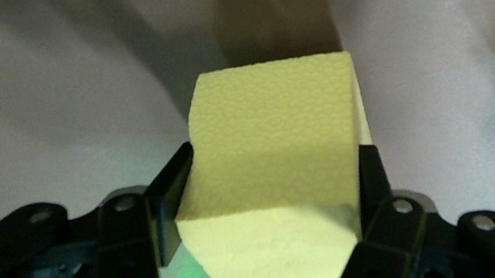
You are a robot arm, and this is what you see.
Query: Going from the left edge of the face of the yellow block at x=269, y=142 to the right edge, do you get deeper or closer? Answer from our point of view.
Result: closer
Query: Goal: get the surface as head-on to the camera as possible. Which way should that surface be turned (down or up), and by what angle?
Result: turn it down by 31 deg
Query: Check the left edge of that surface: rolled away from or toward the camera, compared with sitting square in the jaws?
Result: away
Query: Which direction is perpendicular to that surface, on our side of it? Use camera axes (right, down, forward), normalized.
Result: [-0.31, -0.51, -0.81]
